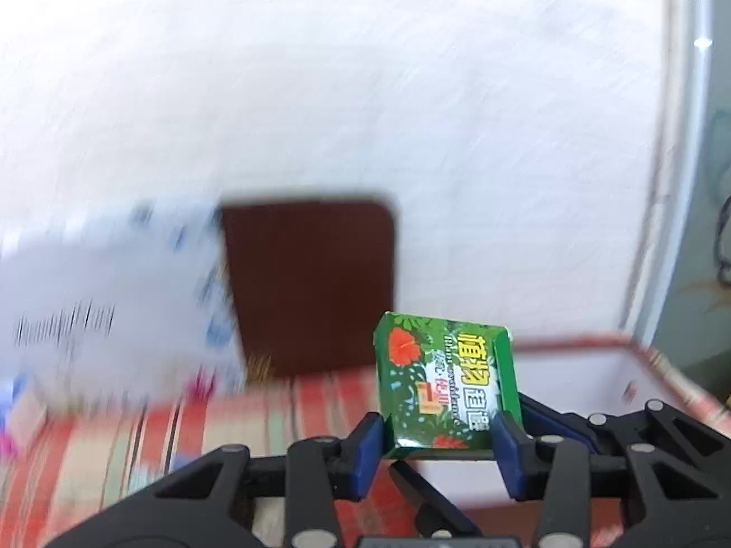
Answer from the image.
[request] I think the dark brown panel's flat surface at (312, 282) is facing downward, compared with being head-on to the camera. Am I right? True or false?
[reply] True
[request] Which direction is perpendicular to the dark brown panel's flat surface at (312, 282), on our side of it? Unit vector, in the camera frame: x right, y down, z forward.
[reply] (0.25, 0.30, -0.92)
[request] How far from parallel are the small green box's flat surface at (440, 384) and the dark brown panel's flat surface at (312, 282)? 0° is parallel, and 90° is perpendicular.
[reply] 51°
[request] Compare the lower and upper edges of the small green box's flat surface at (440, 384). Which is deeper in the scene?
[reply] The upper edge
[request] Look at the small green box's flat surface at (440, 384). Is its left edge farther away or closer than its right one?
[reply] Closer
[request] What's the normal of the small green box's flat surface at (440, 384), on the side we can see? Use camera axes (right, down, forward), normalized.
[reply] (0.16, -0.55, -0.82)
